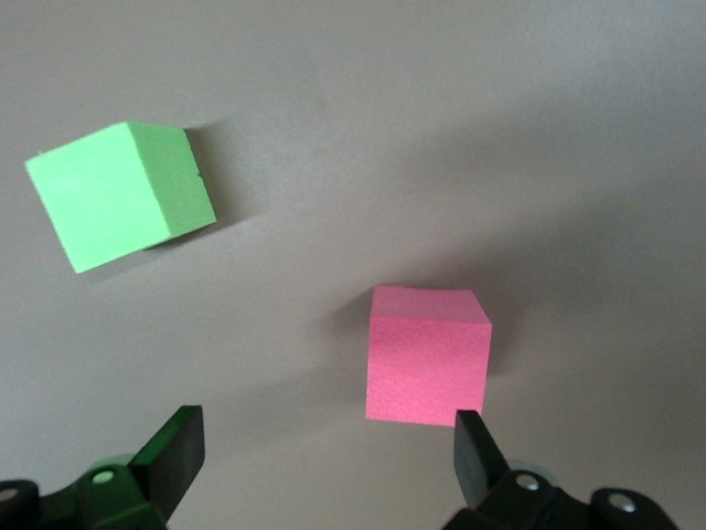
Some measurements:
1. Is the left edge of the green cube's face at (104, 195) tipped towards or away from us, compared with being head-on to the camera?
away from us
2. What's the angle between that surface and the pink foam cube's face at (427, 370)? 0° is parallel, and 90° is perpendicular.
1 degree
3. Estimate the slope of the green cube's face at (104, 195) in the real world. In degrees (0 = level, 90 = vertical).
1 degree
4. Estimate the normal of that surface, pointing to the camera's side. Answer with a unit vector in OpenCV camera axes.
[-0.08, 0.23, -0.97]
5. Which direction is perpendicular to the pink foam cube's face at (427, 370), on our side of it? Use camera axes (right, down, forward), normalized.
[-0.10, 0.22, -0.97]
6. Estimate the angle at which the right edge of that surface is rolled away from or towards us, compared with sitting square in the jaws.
towards us by 6 degrees
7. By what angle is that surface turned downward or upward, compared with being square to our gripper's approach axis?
downward by 9 degrees
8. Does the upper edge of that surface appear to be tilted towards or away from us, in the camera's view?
towards us
